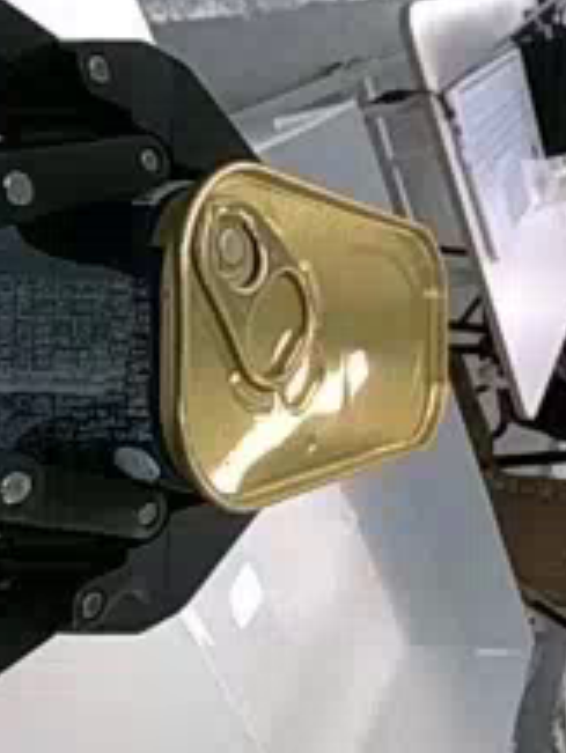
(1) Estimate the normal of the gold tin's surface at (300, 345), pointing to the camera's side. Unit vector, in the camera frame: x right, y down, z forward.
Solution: (0.70, 0.00, -0.72)
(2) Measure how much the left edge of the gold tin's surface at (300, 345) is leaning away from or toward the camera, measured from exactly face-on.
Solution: 45° toward the camera
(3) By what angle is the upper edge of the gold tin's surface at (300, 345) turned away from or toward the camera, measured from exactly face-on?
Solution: 2° away from the camera
